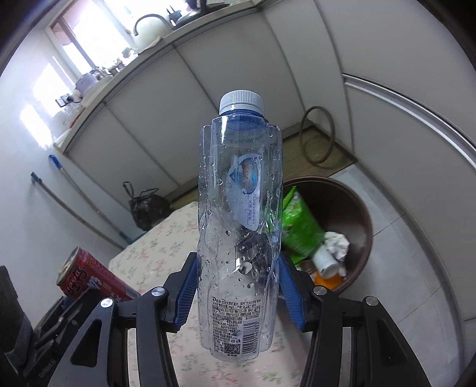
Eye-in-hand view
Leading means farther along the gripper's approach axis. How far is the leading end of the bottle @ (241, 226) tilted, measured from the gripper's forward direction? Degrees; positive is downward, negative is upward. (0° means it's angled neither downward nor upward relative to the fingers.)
-73
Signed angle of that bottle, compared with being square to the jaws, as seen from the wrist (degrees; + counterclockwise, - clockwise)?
-2
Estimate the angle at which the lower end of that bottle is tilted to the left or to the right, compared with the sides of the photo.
2° to the left
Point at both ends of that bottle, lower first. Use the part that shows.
(234, 361) and (246, 90)
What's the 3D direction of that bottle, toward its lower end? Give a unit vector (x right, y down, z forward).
(-0.04, 0.99, -0.12)
